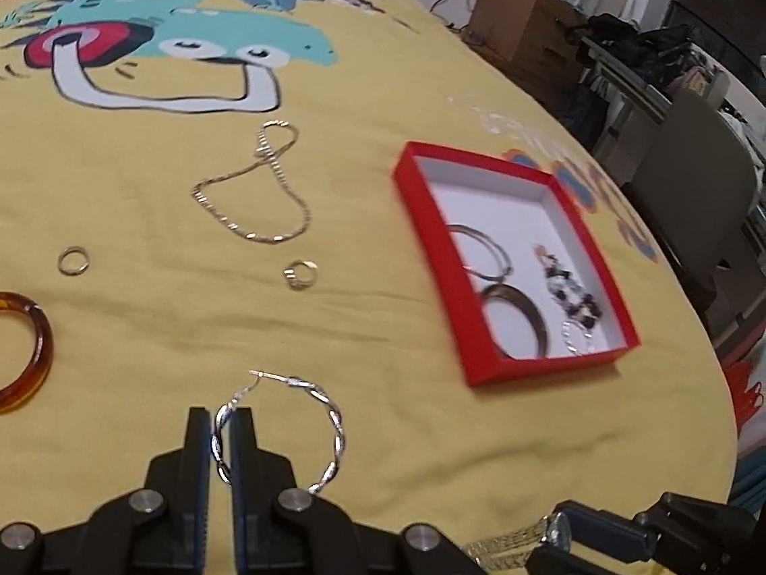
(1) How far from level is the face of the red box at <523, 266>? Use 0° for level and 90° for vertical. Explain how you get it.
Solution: Normal (right, down, forward): (0.38, -0.56, -0.73)
Up: (0.38, -0.58, -0.72)
Result: 1 degree
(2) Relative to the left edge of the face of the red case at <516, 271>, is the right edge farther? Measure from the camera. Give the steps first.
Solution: Normal (right, down, forward): (0.38, -0.56, -0.73)
Result: Yes
